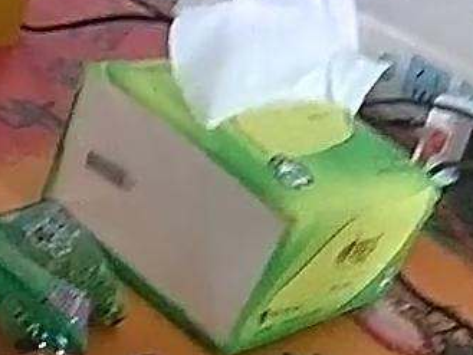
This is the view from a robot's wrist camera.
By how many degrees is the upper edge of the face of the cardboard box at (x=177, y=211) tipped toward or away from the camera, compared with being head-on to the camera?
7° toward.
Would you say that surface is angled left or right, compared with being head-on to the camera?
Left.
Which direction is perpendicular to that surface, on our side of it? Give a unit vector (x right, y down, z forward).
(-0.51, 0.07, -0.85)
